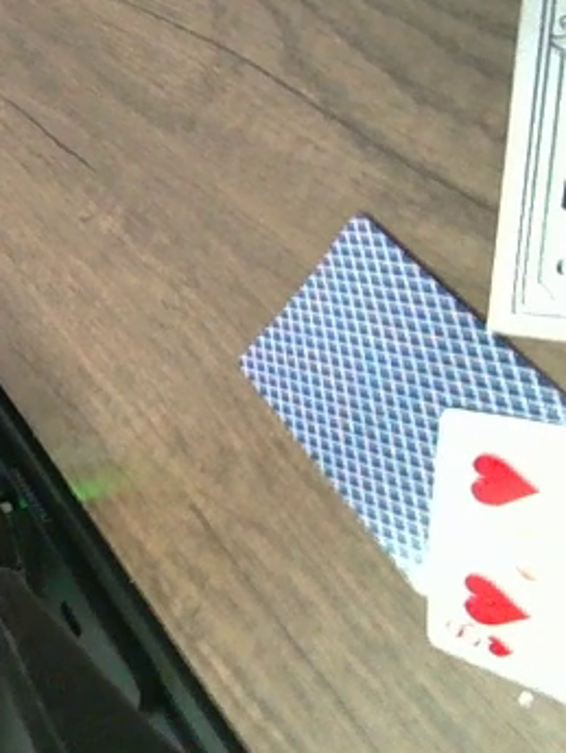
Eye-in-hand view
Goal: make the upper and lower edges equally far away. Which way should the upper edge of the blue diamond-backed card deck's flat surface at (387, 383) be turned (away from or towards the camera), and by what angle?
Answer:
Turn it 4° away from the camera
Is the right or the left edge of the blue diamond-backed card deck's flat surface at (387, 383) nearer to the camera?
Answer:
Right
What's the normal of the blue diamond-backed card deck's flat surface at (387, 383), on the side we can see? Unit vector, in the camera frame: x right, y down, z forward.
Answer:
[-0.66, 0.05, -0.75]
